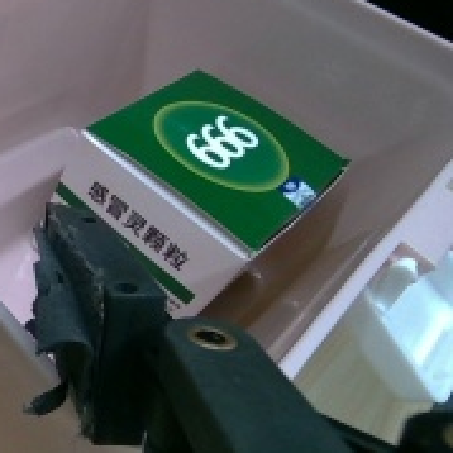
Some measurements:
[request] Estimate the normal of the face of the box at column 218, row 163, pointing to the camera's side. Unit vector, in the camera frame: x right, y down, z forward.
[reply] x=0.49, y=-0.61, z=-0.62
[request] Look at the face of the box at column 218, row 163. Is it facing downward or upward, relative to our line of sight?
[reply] upward
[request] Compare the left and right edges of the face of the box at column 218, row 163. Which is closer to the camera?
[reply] the left edge
